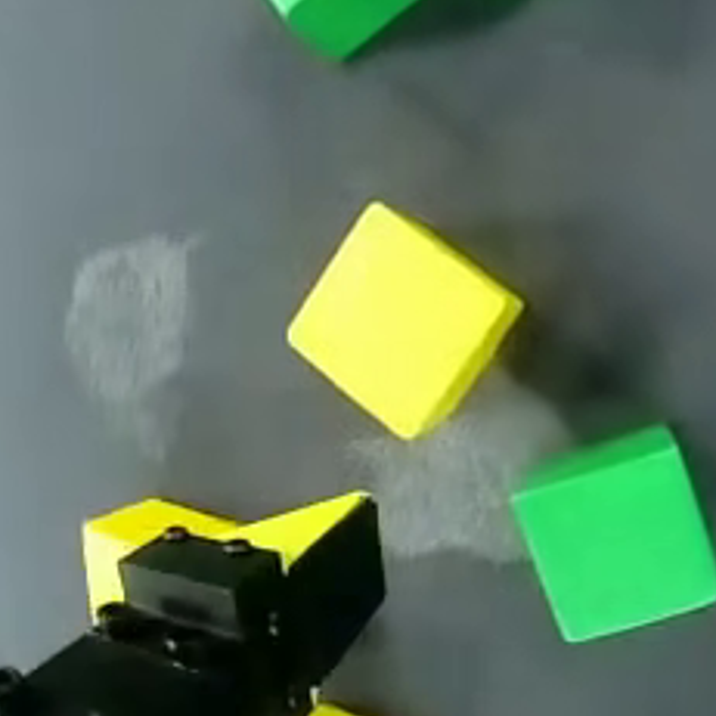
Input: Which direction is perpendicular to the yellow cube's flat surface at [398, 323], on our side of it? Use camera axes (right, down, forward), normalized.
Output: x=-0.40, y=0.10, z=-0.91
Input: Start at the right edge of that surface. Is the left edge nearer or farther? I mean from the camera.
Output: farther
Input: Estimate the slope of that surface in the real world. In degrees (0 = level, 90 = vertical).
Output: 4°
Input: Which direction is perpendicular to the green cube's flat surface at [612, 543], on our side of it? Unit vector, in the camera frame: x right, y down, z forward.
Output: x=-0.40, y=0.04, z=-0.92
